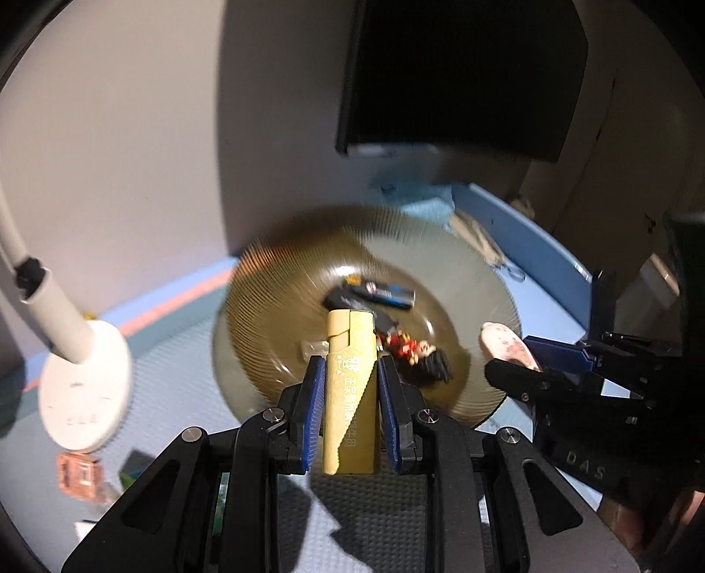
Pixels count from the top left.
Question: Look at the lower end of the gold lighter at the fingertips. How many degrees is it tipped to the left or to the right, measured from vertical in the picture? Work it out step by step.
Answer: Ends: lower (x=348, y=475); upper (x=353, y=309)
Result: Left by 2°.

